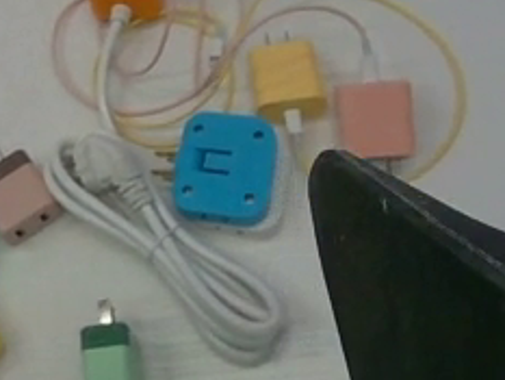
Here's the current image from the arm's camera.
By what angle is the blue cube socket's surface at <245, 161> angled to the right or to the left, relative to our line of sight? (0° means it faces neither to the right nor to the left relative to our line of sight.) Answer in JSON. {"direction": "left", "degrees": 3}
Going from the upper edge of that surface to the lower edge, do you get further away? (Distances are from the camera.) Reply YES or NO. NO
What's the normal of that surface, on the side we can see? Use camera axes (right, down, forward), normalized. [-0.04, -0.37, -0.93]
